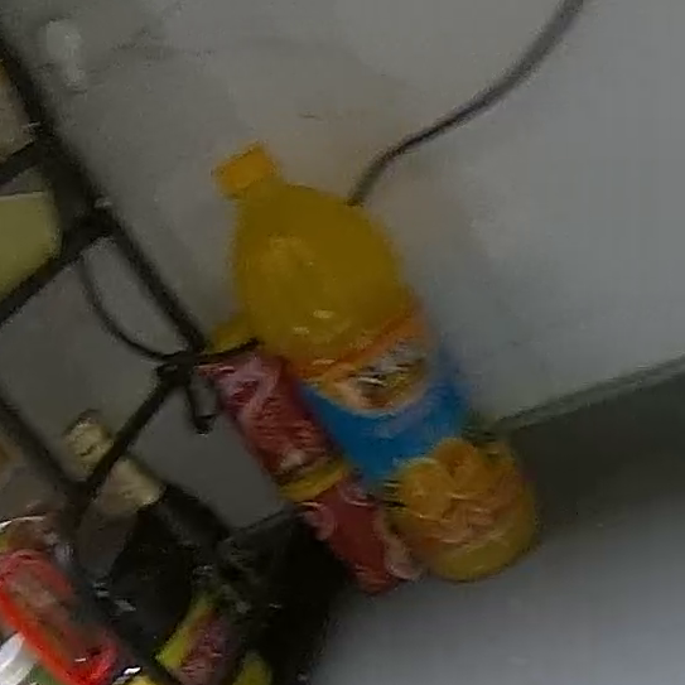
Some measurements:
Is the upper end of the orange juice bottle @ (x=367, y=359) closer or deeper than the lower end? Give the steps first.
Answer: Ends: upper (x=238, y=152); lower (x=503, y=567)
Axis, lower to upper (right, down, forward): (-0.54, -0.82, -0.17)
Result: Closer
